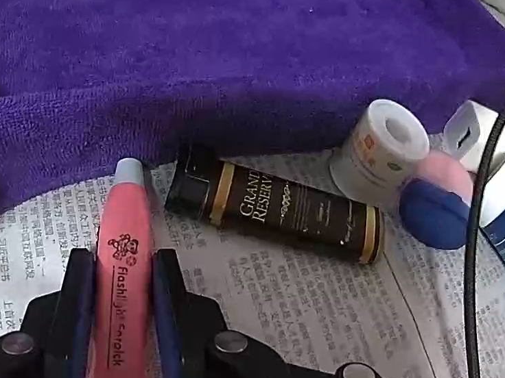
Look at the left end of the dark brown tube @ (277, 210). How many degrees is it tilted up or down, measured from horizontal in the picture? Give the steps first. Ends: left (171, 179); right (382, 241)
Result: 16 degrees up.
